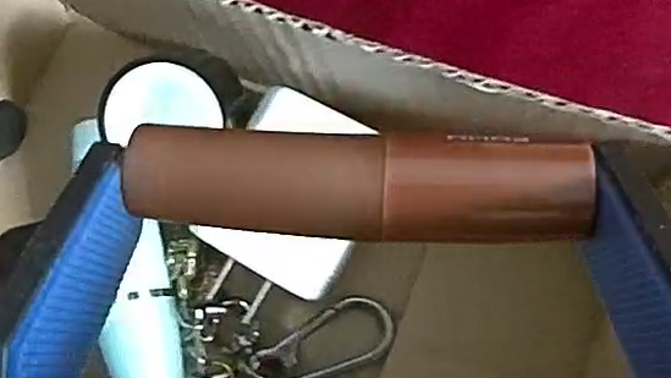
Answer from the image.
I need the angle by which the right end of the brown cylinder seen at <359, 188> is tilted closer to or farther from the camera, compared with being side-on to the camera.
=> Closer to the camera by 3°
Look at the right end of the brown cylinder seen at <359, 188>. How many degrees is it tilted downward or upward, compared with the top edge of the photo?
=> Downward by 3°
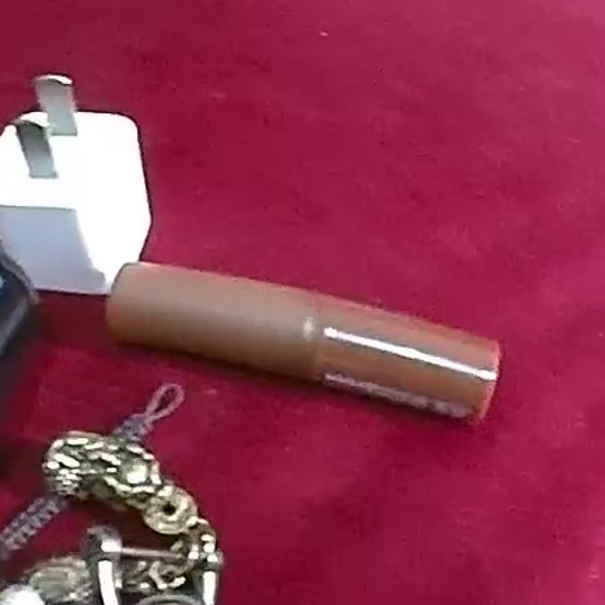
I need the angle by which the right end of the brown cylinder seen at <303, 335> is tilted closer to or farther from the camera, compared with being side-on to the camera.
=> Closer to the camera by 5°
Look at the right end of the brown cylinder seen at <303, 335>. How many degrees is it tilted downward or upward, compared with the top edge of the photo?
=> Downward by 14°
